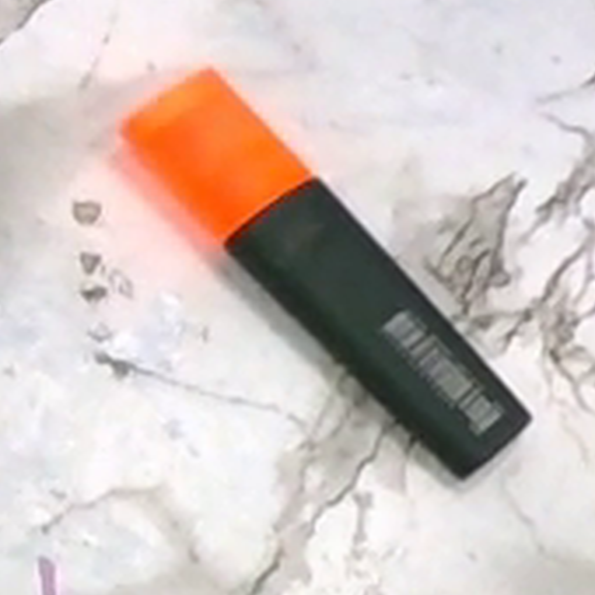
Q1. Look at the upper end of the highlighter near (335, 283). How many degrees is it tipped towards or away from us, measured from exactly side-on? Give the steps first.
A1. Ends: upper (156, 96); lower (498, 451)
Axis, lower to upper (right, down, forward): (-0.66, -0.74, 0.14)
Result: 7 deg away

